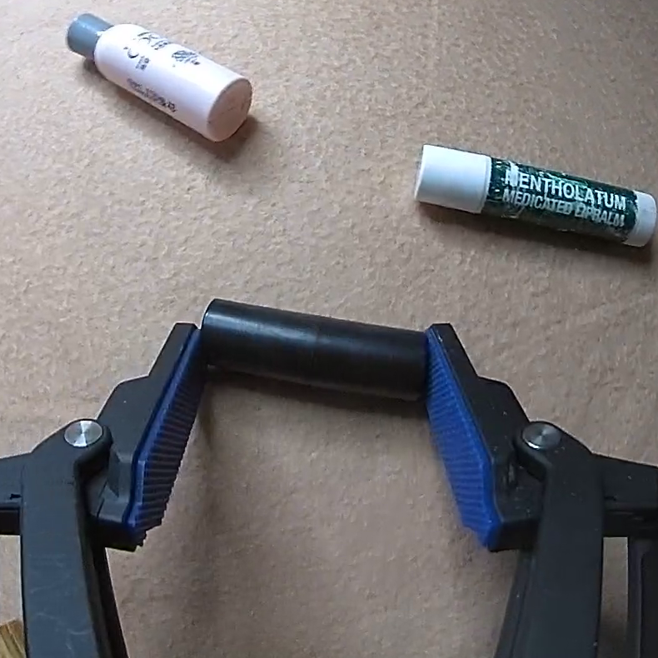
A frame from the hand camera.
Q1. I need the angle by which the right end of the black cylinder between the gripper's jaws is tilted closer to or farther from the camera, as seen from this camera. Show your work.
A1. Ends: right column 428, row 370; left column 199, row 330
Axis, left to right (right, down, forward): (0.98, 0.17, -0.07)
Result: 6° closer to the camera

